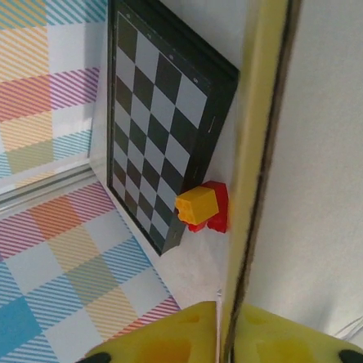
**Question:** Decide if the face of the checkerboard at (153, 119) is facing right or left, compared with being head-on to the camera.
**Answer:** left

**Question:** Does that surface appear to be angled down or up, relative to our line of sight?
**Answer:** down

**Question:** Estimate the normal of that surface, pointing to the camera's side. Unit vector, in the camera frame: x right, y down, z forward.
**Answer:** (-0.78, 0.37, -0.50)

